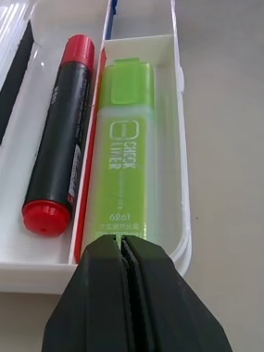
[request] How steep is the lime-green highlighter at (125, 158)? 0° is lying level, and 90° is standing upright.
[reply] 3°
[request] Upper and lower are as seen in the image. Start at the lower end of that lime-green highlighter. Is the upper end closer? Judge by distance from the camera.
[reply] no
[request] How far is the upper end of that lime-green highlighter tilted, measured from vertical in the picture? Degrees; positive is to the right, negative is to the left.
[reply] 3
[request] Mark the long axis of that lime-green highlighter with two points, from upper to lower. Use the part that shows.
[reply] (130, 58) and (119, 250)
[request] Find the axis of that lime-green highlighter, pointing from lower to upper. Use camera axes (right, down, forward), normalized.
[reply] x=0.03, y=-0.77, z=0.63
